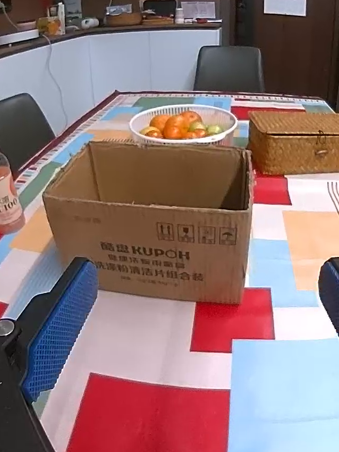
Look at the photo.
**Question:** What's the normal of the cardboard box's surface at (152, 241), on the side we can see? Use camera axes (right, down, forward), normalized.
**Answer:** (-0.20, 0.64, -0.75)

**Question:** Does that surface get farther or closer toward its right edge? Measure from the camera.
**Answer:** closer

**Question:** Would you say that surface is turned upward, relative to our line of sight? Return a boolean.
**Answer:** false

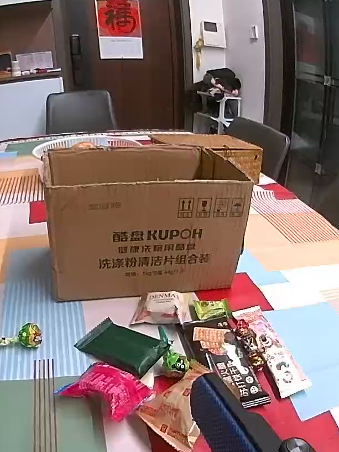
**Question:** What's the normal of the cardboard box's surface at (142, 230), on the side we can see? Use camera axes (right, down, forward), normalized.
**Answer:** (0.28, 0.49, -0.83)

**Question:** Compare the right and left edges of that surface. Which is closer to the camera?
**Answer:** the left edge

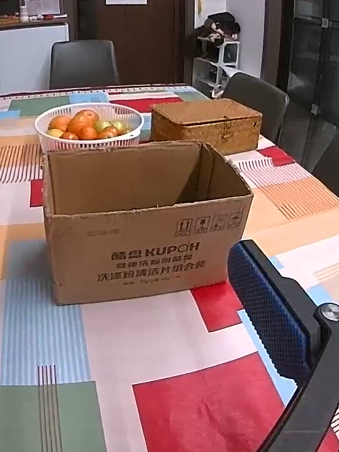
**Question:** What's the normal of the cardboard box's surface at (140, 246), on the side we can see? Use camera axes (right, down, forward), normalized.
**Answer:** (0.28, 0.65, -0.71)

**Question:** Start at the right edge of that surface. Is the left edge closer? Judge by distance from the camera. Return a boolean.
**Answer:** true

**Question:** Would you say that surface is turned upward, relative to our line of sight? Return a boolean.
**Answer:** false

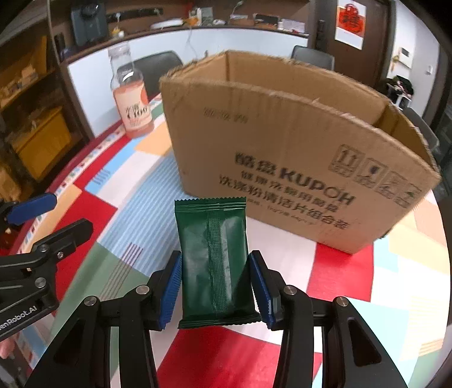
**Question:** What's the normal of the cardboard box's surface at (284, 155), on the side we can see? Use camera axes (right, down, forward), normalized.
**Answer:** (-0.41, 0.74, -0.53)

